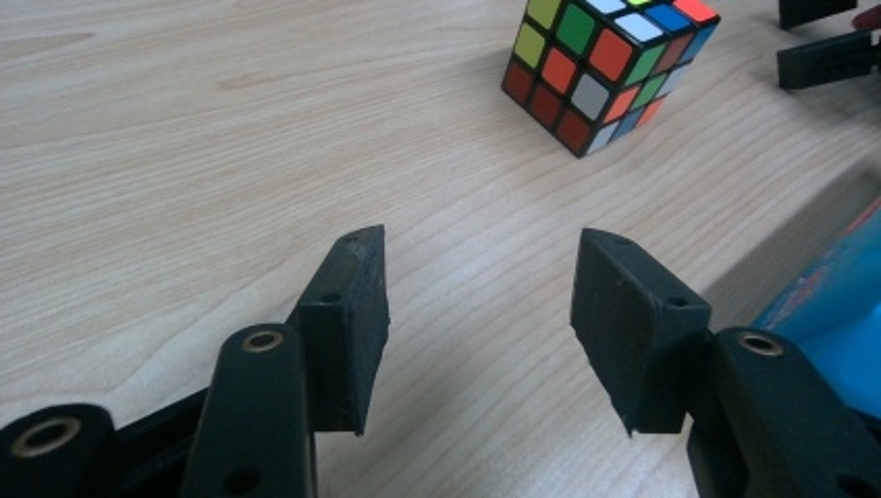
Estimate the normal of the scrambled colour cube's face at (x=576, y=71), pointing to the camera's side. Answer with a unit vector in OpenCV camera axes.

(-0.78, 0.44, -0.45)

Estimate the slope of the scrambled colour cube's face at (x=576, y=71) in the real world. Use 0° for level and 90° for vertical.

90 degrees

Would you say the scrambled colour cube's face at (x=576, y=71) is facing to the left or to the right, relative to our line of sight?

to the left

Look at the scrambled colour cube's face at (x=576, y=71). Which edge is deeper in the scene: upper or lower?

the lower edge

